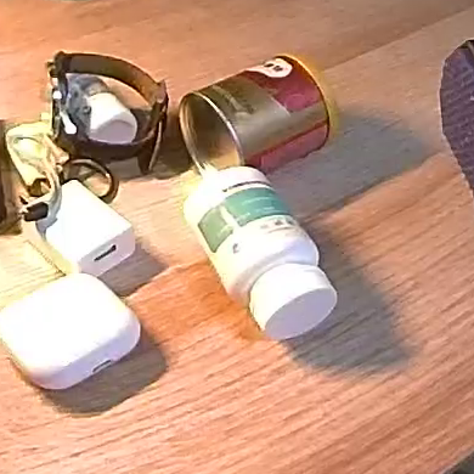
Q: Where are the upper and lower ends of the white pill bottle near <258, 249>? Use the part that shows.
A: <207, 167> and <310, 330>
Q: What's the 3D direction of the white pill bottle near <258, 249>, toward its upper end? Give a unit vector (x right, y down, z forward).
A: x=-0.45, y=-0.77, z=0.46
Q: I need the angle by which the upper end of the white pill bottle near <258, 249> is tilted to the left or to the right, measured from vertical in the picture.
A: 32° to the left
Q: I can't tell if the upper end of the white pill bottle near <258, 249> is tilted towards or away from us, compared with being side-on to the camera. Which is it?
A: away from us
